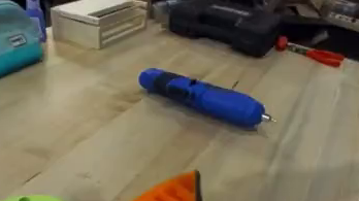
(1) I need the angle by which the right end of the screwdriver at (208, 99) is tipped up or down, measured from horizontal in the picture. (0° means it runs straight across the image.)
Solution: 20° down
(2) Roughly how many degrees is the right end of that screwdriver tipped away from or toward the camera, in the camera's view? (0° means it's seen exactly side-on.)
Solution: 21° toward
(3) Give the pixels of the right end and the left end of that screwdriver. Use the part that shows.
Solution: (275, 123) and (140, 74)
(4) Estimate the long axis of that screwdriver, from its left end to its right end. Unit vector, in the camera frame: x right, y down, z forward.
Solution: [0.86, 0.31, -0.42]
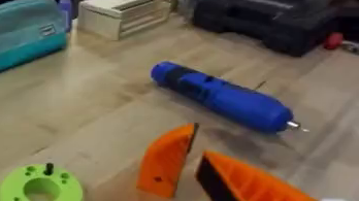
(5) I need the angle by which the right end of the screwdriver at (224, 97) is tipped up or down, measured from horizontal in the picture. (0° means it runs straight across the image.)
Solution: 24° down
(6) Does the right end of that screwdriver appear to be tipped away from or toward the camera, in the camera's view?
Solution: toward
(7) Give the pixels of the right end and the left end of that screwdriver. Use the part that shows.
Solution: (304, 133) and (154, 66)
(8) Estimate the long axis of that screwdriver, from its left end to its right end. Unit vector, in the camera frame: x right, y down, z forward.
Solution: [0.79, 0.43, -0.43]
